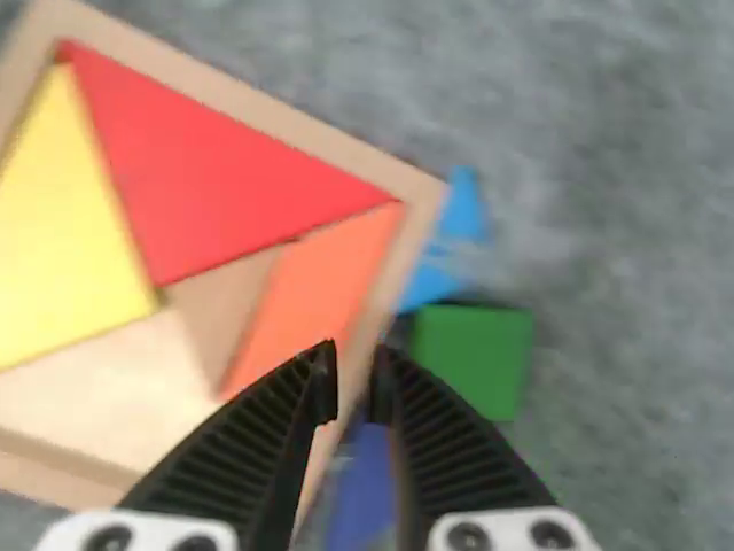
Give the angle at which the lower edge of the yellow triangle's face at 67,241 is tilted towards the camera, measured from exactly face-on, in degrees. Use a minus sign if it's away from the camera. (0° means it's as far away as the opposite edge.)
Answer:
0
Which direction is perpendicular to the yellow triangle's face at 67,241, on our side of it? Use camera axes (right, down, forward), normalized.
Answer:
(0.14, 0.05, -0.99)
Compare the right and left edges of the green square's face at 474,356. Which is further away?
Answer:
The right edge.
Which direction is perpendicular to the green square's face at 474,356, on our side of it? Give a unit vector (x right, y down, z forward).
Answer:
(0.14, 0.06, -0.99)
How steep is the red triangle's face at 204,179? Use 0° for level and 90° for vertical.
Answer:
2°.
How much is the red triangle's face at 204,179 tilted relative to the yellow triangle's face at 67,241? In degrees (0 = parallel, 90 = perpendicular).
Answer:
3°.
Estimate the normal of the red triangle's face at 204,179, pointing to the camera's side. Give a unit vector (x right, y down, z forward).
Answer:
(0.18, 0.03, -0.98)
